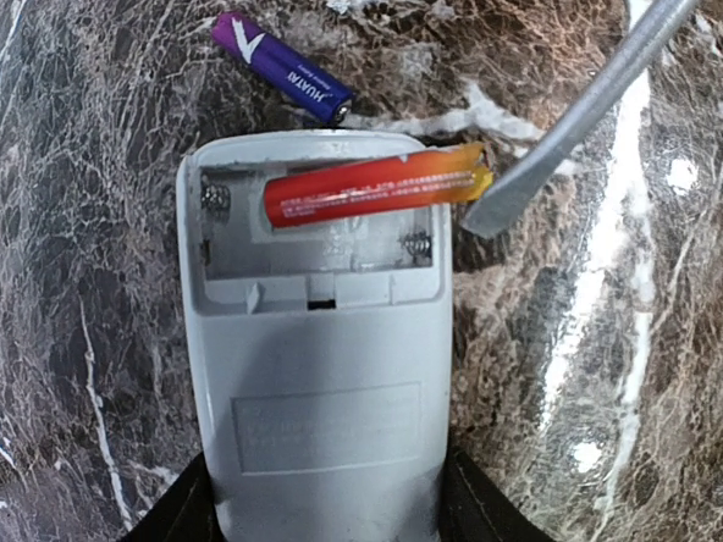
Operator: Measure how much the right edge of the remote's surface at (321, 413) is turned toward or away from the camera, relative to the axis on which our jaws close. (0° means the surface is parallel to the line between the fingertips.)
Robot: 5° away.
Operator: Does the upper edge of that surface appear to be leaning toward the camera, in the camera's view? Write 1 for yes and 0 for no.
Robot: 1
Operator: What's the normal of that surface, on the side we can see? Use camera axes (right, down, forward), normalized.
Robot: [0.17, 0.08, -0.98]
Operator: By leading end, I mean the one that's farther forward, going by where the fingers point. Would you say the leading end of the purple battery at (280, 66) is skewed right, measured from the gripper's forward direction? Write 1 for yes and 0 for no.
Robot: 0
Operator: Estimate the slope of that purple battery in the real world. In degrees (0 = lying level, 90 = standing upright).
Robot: 0°.
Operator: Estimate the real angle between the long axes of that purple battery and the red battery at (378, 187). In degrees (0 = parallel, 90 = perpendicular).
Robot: 49°.
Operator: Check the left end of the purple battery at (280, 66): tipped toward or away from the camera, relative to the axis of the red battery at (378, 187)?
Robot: Away.
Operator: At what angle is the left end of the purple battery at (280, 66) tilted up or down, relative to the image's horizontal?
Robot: 36° up.
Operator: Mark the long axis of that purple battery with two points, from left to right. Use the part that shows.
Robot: (214, 20) and (345, 115)
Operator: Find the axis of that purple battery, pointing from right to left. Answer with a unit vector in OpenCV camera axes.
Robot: [-0.74, -0.67, 0.06]
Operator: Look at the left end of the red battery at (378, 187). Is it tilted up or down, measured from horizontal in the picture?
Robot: Down.
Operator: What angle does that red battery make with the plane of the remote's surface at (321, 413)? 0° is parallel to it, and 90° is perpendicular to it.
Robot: 24°.
